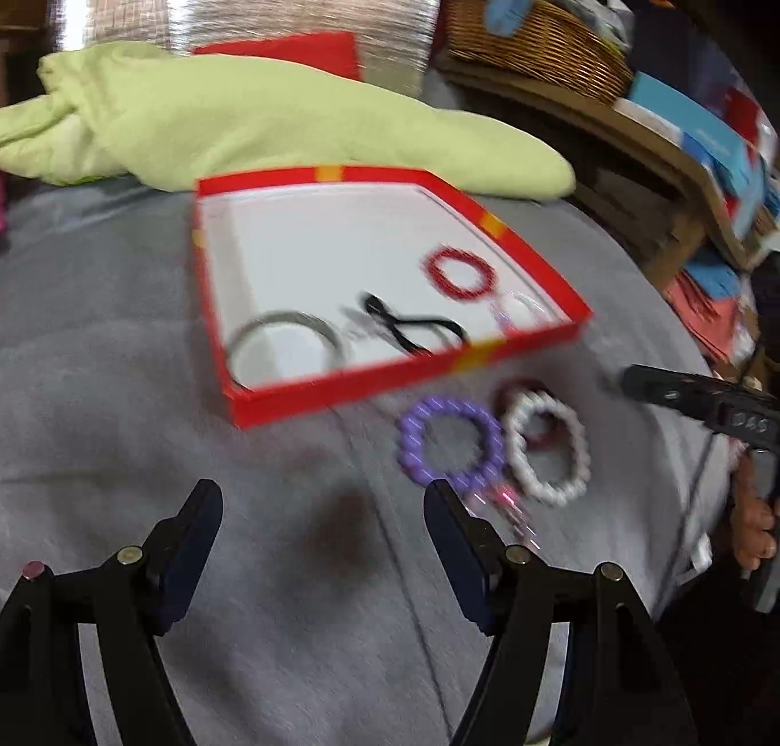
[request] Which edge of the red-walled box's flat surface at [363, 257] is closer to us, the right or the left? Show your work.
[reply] Normal (right, down, forward): x=0.21, y=-0.61, z=-0.76
Result: The left edge
